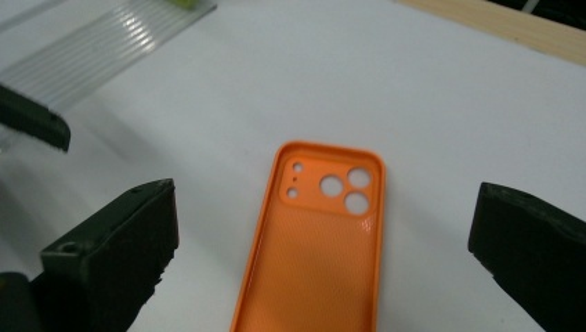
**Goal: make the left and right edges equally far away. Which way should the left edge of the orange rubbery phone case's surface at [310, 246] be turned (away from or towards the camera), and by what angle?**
turn it 1° towards the camera

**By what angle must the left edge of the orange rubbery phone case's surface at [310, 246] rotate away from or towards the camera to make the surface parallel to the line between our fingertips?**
turn it 4° towards the camera

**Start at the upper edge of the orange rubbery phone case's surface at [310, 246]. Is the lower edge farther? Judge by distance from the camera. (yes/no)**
no

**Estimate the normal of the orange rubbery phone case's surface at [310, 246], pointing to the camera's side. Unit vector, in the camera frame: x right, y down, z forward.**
(-0.06, -0.50, -0.86)

